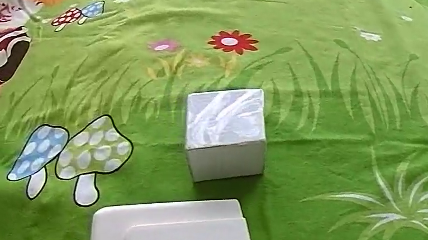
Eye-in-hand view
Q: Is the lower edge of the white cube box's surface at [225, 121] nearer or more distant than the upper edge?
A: Nearer.
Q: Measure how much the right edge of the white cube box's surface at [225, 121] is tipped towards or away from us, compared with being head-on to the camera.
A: 4 deg towards us.
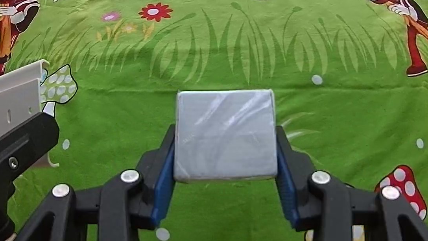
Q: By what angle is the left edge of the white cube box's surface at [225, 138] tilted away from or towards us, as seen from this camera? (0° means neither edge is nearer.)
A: 1 deg away from us.
